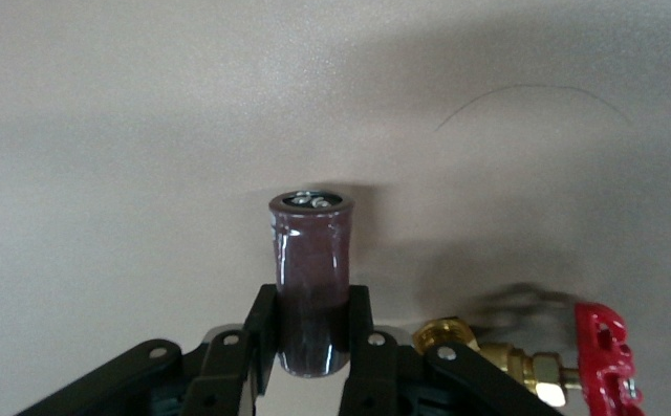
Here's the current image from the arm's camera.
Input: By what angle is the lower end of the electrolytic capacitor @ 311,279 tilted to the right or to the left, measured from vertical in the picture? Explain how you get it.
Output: Ends: lower 315,376; upper 307,190
Result: 2 deg right.
